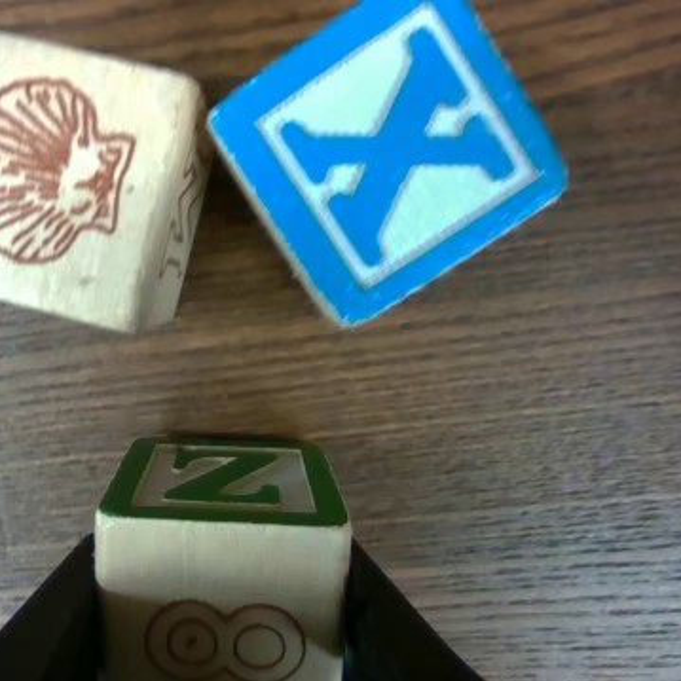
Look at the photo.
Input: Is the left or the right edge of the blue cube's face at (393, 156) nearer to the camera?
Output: The left edge
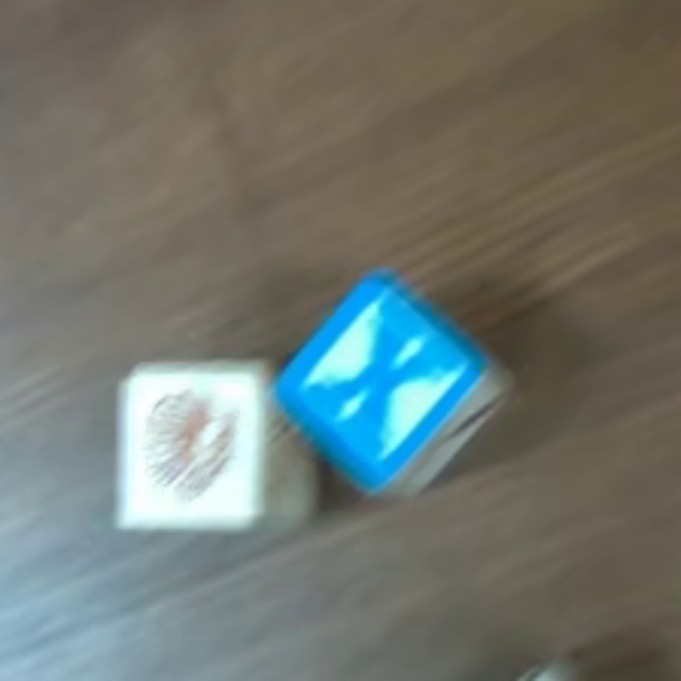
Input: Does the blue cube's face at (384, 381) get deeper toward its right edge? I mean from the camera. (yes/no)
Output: No
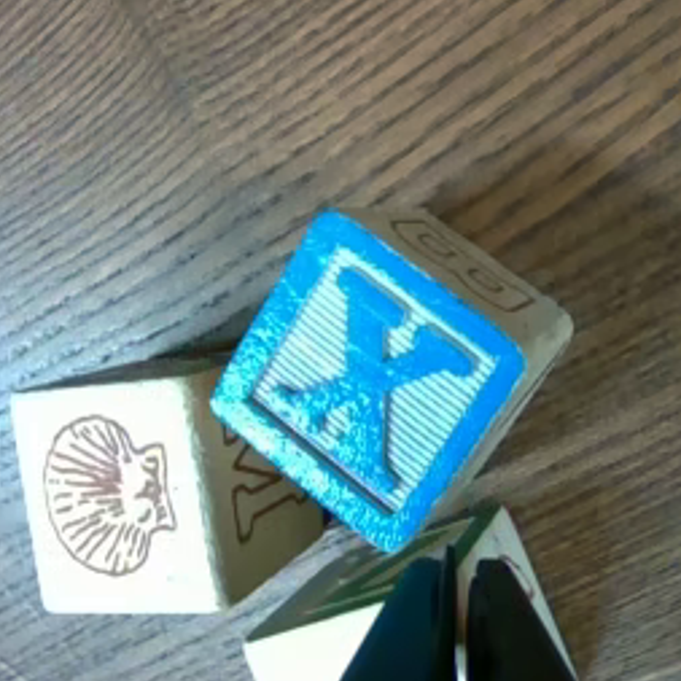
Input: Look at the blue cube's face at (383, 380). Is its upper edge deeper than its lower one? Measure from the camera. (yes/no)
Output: No
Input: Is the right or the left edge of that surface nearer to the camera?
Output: The right edge
